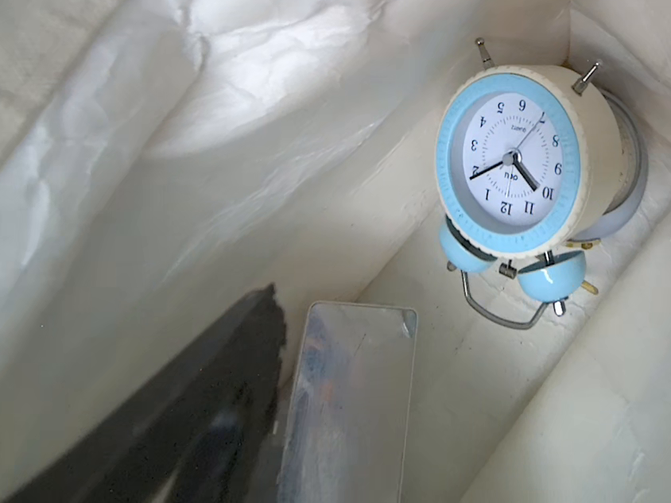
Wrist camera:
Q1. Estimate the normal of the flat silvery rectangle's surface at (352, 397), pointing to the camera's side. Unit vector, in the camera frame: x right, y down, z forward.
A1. (0.24, -0.21, -0.95)

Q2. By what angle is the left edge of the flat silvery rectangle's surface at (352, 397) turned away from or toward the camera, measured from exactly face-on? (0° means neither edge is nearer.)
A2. Toward by 16°.

